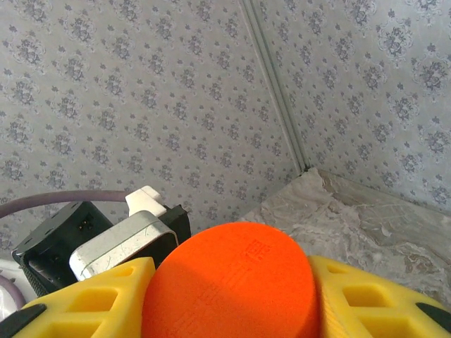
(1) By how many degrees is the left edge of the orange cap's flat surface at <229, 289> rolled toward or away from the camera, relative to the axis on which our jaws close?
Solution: 5° away
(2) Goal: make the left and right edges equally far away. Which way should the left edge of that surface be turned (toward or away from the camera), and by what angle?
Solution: turn it 7° toward the camera
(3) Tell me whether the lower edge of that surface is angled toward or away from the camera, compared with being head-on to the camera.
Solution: toward
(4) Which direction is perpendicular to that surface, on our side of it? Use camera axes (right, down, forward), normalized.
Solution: (-0.11, -0.82, -0.56)
